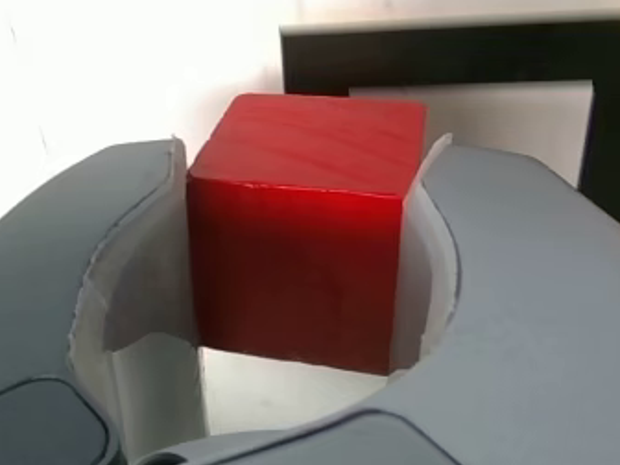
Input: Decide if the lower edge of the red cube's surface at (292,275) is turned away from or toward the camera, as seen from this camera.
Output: Away
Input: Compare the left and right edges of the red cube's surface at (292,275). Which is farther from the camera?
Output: Left
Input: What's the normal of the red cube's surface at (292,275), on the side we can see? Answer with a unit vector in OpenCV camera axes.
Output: [-0.17, 0.41, -0.89]
